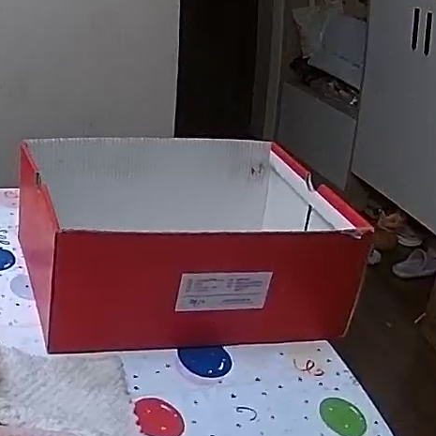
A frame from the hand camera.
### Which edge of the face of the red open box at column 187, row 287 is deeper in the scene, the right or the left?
right

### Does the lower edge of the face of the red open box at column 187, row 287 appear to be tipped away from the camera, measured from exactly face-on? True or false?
true

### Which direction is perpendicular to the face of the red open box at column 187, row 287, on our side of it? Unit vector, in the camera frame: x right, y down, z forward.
x=0.33, y=0.48, z=-0.81

